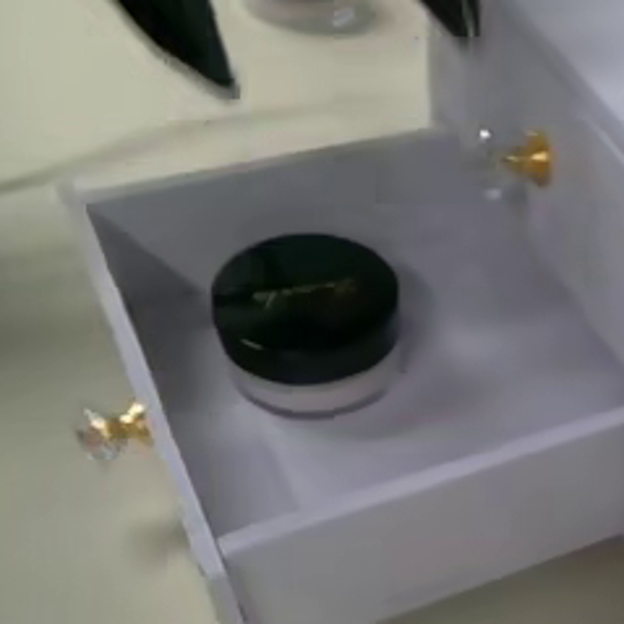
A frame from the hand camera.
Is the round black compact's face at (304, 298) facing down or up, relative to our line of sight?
Up.
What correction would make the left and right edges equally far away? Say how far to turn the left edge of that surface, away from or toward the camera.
Turn it 7° toward the camera.
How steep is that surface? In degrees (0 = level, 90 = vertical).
5°.
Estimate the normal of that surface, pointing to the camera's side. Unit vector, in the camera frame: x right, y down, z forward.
[-0.09, -0.68, -0.73]
